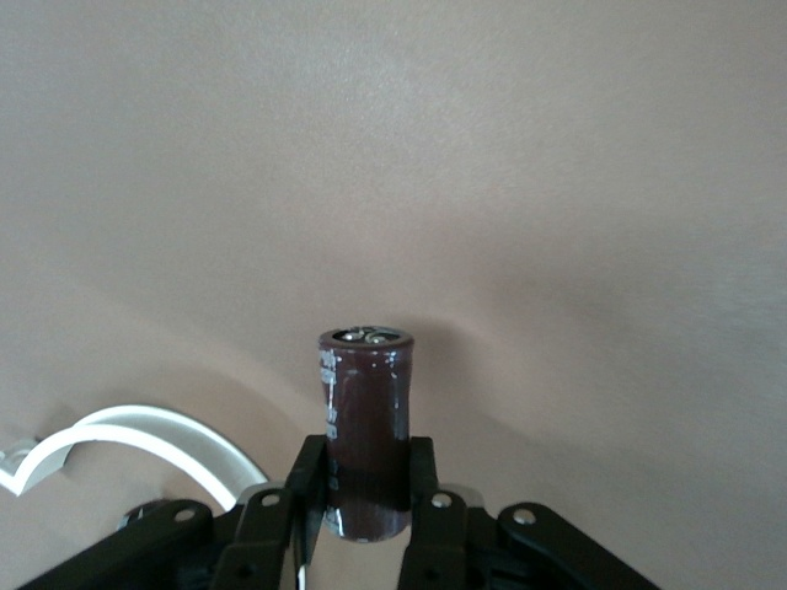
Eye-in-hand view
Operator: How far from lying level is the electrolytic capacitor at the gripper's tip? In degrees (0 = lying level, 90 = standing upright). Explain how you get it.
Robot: Ends: lower (370, 542); upper (363, 326)
Axis, upper to lower (right, down, forward): (0.02, 0.99, 0.12)
Up: (-0.26, 0.20, -0.94)
Result: 5°.
